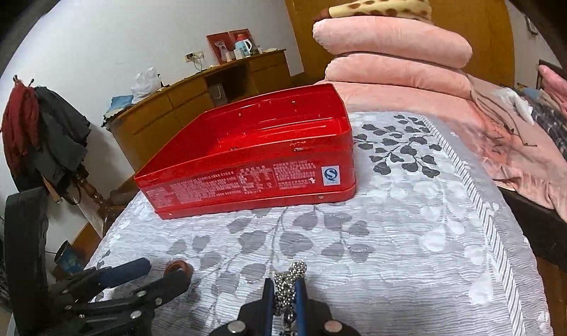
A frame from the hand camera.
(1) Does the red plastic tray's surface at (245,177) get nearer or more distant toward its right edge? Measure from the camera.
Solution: Nearer
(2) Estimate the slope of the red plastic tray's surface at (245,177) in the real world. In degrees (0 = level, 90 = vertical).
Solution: 89°
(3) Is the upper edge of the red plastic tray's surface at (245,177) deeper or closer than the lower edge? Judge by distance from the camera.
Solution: Closer
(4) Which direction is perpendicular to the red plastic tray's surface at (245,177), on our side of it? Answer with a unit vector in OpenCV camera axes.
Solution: x=-0.13, y=0.53, z=-0.84
